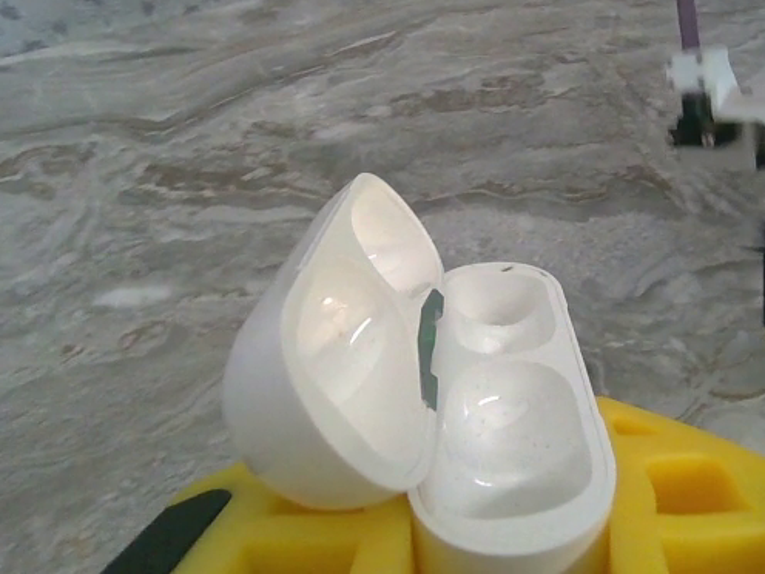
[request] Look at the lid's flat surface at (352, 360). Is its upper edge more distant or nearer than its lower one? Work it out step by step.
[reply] Normal (right, down, forward): x=0.66, y=-0.54, z=-0.52
Result: more distant
